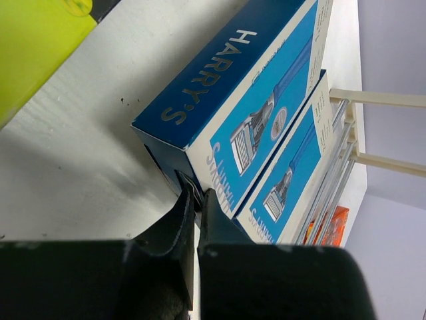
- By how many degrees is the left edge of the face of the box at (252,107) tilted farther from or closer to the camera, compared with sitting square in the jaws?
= 53° closer.
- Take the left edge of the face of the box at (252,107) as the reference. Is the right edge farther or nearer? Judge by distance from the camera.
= Farther.
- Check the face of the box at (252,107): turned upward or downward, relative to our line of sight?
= Down.
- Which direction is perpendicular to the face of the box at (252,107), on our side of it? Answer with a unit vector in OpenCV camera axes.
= (0.79, 0.32, -0.52)
